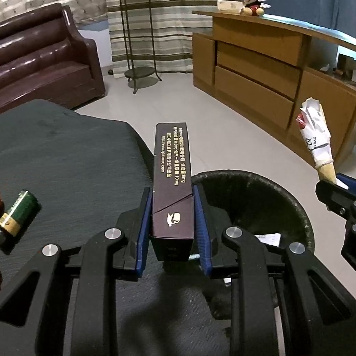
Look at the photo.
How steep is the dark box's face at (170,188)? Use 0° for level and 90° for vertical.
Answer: 9 degrees.
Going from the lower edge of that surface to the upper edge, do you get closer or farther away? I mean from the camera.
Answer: Farther away.
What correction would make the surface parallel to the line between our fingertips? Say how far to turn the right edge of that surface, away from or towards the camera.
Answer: Turn it away from the camera by 1 degree.
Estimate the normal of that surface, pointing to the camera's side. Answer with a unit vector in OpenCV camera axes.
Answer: (0.01, -0.58, -0.82)
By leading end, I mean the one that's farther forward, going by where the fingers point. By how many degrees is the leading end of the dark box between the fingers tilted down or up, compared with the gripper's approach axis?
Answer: Up by 31 degrees.
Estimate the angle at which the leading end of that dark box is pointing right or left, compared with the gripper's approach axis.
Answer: Left by 1 degree.
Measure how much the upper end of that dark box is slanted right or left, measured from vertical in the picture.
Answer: Left by 1 degree.
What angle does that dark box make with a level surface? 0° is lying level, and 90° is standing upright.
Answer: 9 degrees.
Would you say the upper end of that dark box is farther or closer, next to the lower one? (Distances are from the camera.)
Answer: Farther.
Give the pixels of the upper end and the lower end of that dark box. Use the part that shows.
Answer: (170,122) and (173,261)
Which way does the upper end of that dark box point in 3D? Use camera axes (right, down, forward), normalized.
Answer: (-0.03, -0.83, 0.56)
